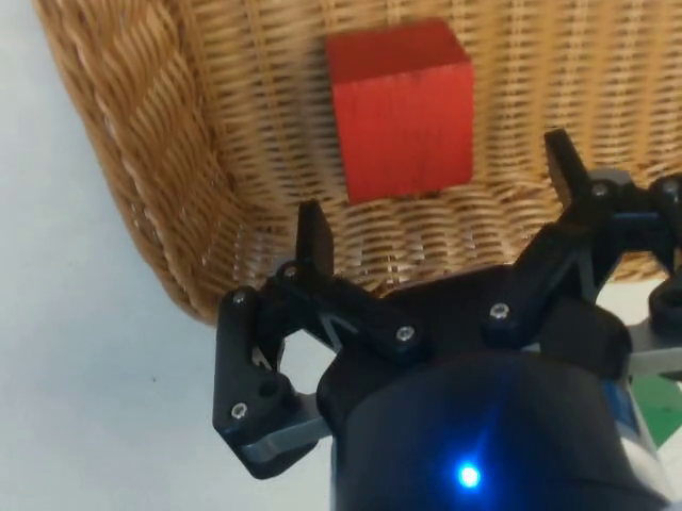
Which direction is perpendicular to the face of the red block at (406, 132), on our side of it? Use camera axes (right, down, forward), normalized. (0.09, 0.61, -0.79)
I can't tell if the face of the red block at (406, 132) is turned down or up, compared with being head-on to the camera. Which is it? down
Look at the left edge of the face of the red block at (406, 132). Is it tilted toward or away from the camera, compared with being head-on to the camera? toward
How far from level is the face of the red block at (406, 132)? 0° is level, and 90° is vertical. 4 degrees
